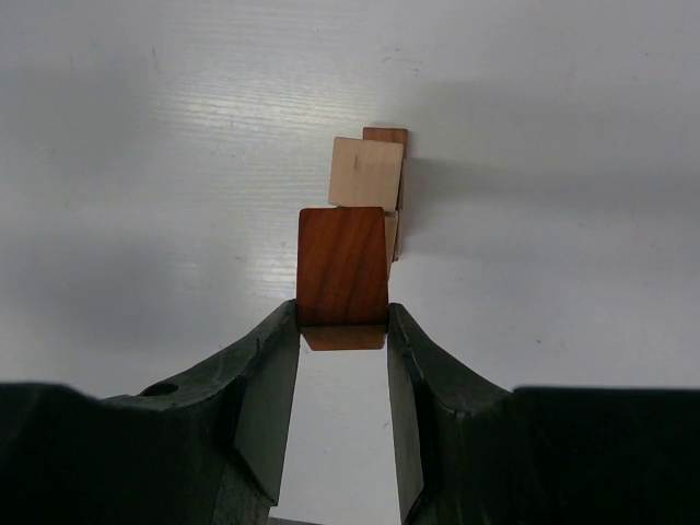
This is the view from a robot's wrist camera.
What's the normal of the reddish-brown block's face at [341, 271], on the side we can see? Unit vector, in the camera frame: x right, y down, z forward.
x=0.01, y=-0.29, z=-0.96

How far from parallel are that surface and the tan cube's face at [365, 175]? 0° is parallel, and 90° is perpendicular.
30 degrees

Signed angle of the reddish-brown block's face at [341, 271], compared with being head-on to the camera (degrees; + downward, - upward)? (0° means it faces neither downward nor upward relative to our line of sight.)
-16

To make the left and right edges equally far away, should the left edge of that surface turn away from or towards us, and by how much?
turn it towards us by 1 degree

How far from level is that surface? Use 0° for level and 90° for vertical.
32 degrees

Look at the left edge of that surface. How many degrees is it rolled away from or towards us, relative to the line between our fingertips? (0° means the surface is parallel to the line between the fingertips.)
towards by 2 degrees

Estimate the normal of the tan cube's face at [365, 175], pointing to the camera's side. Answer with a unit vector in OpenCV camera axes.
x=-0.13, y=0.20, z=-0.97

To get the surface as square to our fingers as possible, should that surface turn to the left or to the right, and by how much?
turn it right by 8 degrees

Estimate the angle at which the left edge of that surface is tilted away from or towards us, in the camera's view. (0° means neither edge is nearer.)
away by 6 degrees

